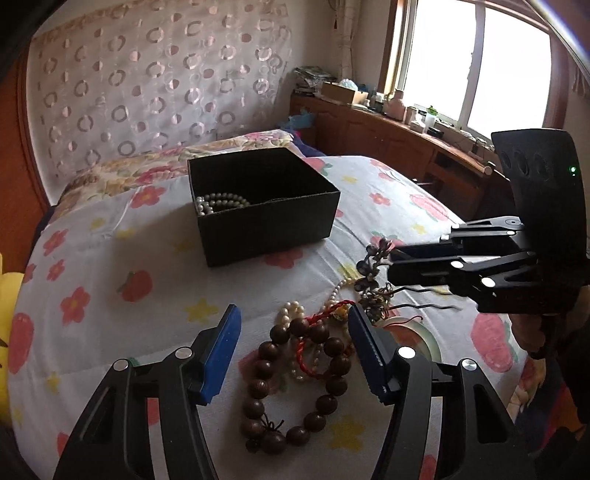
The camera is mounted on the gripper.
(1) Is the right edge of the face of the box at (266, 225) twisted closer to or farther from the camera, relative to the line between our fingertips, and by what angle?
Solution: 26° farther.
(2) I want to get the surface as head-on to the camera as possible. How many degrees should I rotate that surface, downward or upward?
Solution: Turn it 38° up.
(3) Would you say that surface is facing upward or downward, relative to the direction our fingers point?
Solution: Down.
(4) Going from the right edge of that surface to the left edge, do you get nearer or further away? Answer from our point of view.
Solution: Nearer.
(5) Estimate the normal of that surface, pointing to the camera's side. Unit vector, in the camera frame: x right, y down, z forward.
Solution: [0.45, 0.62, -0.64]
